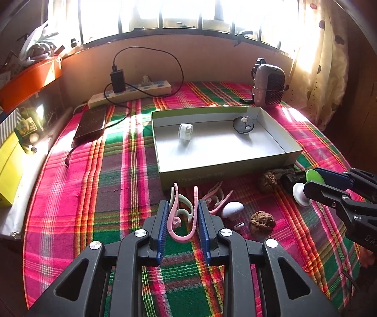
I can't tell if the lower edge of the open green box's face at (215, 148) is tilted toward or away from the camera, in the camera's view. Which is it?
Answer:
toward
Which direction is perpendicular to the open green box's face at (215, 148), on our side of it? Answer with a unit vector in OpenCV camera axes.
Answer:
[0.04, -0.69, -0.72]
